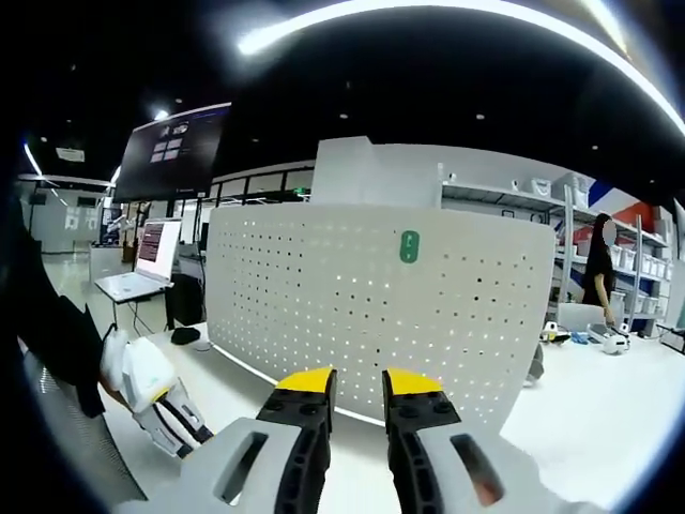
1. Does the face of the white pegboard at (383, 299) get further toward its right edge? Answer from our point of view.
no
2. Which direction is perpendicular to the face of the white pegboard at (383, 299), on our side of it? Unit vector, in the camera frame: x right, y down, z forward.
(-0.43, 0.00, -0.90)
